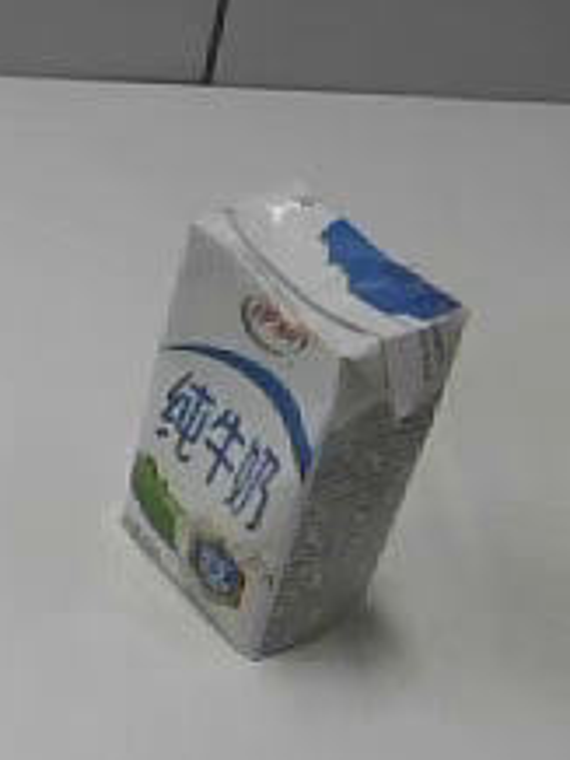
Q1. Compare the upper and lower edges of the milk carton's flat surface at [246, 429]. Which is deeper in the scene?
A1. The lower edge.

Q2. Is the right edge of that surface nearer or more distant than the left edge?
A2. Nearer.

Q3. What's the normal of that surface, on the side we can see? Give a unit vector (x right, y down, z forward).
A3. [-0.75, 0.18, -0.64]

